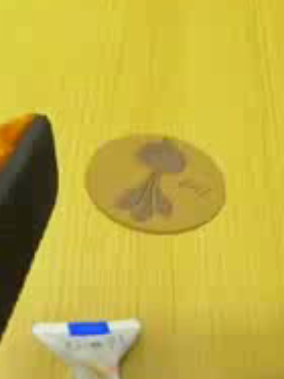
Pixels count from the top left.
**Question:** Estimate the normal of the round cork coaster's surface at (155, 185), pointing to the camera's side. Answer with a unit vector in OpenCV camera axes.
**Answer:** [0.16, -0.53, -0.84]

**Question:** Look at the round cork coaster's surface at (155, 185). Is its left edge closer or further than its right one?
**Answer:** closer

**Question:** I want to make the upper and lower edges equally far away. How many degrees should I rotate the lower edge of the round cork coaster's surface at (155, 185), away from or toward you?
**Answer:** turn it away from me by 33°

